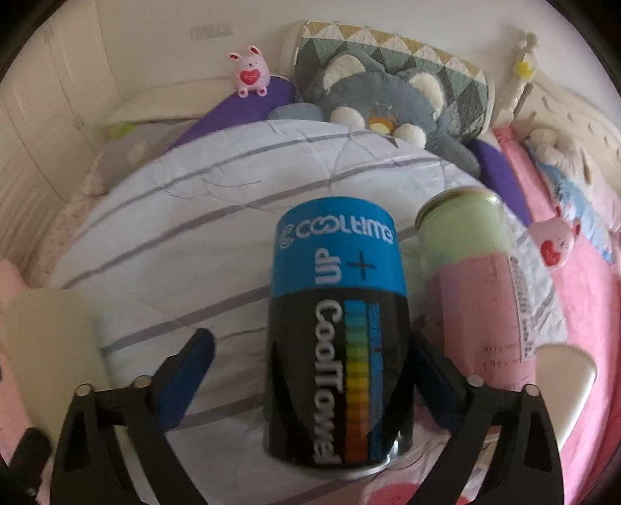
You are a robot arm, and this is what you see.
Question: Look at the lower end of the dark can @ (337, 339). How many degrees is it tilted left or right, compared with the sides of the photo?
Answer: right by 1°

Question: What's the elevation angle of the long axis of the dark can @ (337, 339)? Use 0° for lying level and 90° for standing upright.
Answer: 1°

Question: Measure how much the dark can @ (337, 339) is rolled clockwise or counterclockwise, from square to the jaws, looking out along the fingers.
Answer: 0°

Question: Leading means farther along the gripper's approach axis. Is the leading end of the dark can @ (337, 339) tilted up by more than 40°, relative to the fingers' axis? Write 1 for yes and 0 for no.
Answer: 1

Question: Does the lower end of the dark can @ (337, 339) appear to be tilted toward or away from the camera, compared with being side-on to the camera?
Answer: toward

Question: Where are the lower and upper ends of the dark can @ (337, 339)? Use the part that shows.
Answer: (337, 478) and (330, 197)

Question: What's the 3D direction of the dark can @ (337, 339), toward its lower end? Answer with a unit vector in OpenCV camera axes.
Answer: [0.00, 0.88, -0.48]

